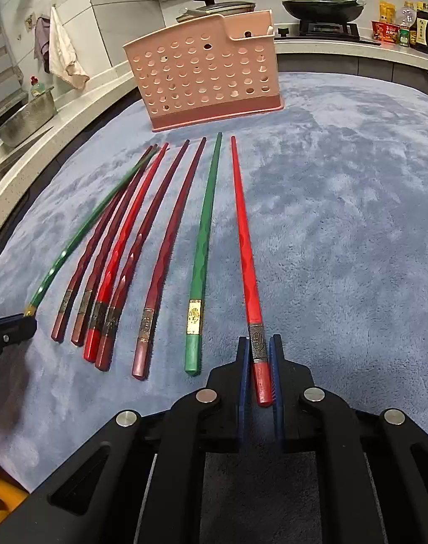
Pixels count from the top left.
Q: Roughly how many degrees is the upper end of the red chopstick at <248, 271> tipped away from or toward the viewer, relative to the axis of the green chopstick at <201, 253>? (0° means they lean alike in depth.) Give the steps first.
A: Ends: upper <232, 136>; lower <266, 406>
Axis, lower to upper (right, down, forward): (-0.03, -0.81, 0.59)
Other ends: upper <220, 132>; lower <191, 375>
Other axis, lower to upper: (0.06, -0.82, 0.57)
Result: away from the viewer by 1°
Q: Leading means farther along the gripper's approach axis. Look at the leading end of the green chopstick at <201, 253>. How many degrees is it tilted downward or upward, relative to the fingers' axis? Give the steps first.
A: Ends: upper <220, 132>; lower <191, 375>
Axis, lower to upper (right, down, forward): (0.06, -0.82, 0.57)
Fingers: (0.17, -0.22, 0.96)
Result: upward by 43°
